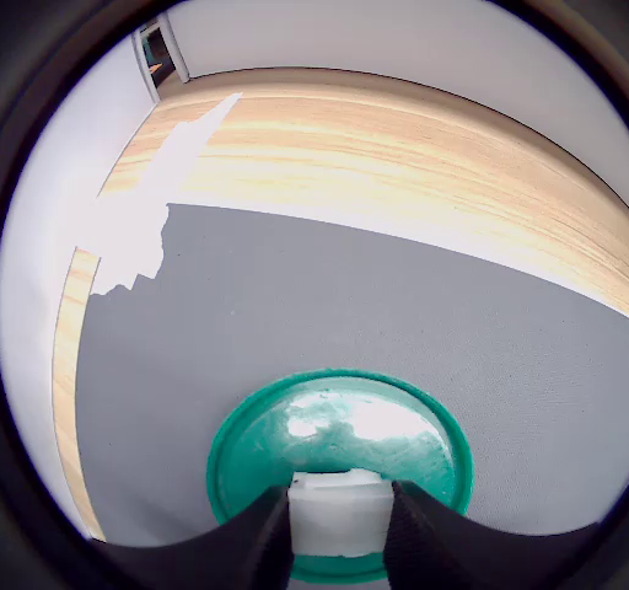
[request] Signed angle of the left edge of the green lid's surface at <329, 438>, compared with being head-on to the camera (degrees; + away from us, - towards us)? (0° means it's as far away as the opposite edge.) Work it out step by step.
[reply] Normal (right, down, forward): x=-0.09, y=-0.25, z=-0.96
Result: 3
